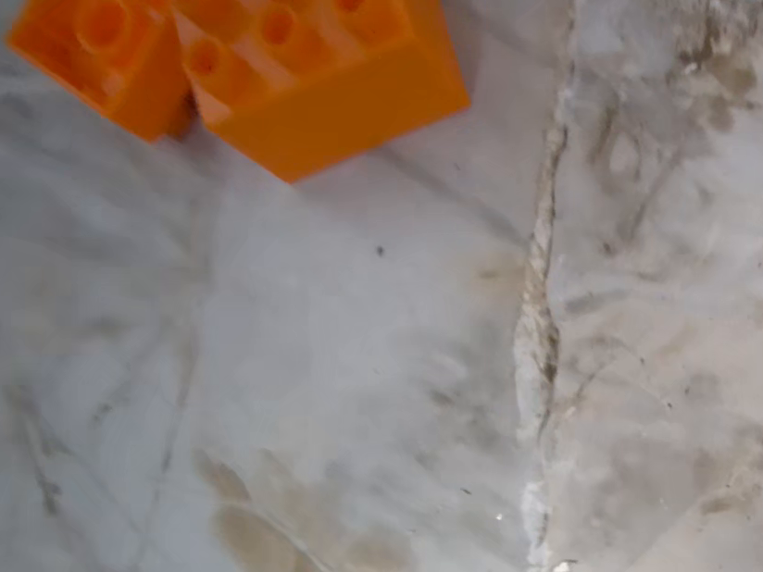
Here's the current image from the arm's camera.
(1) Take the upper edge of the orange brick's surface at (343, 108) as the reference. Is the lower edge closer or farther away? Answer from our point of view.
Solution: farther away
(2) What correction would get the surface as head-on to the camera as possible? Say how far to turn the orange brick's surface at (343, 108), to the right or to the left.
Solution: turn it left by 7 degrees
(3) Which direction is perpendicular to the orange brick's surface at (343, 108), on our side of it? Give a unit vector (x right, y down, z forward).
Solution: x=0.13, y=0.82, z=-0.56
